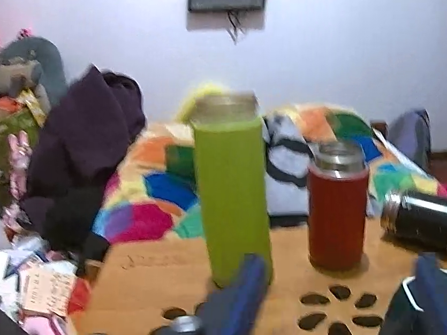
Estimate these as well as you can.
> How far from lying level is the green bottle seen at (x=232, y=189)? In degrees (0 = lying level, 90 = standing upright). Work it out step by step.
Ends: upper (x=229, y=93); lower (x=240, y=285)
Axis, lower to upper (right, down, forward): (-0.05, -0.94, -0.33)
Up: (-0.08, -0.94, -0.33)
Result: 88°
